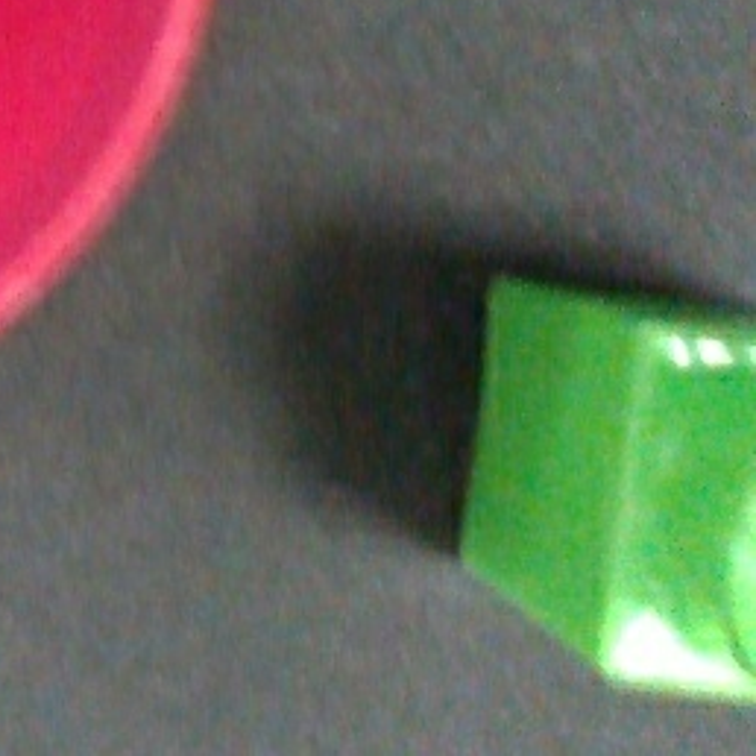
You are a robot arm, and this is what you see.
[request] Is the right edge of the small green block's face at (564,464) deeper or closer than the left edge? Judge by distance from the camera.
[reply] Closer
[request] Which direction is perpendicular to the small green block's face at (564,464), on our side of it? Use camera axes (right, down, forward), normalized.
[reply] (-0.95, -0.11, -0.29)
